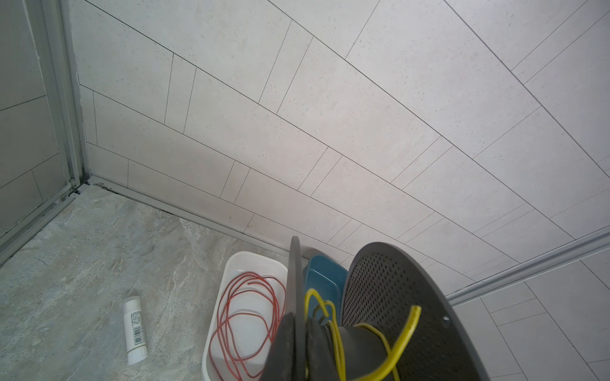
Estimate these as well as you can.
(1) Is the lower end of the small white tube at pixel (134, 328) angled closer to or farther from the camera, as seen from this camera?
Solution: Closer
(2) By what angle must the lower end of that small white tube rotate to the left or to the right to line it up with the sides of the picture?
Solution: Turn it left by 9°
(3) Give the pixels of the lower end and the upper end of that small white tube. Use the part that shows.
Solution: (139, 361) and (129, 297)
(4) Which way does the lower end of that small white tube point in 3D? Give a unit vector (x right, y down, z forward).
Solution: [0.49, 0.76, -0.43]
